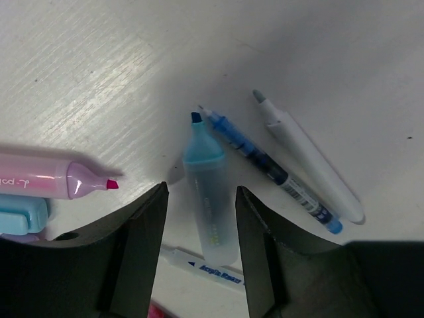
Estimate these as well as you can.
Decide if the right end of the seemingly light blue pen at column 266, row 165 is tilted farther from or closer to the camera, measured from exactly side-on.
farther
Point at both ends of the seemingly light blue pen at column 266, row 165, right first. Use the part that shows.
column 340, row 231 and column 199, row 105
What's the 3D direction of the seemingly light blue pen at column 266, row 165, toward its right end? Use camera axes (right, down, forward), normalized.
[0.74, 0.61, 0.29]
